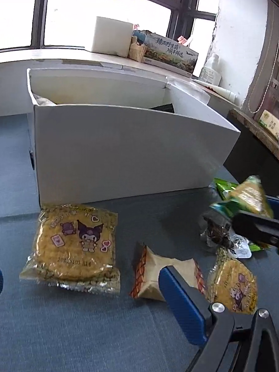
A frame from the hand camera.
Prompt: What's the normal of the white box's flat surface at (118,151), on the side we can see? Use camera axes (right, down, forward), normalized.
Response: x=0.44, y=0.69, z=-0.57

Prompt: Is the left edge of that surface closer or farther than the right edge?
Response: Closer

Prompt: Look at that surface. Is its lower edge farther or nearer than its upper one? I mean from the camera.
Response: Farther

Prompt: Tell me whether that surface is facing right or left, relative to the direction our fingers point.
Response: Right

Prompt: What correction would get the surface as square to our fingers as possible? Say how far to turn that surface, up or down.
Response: Turn it 38 degrees up

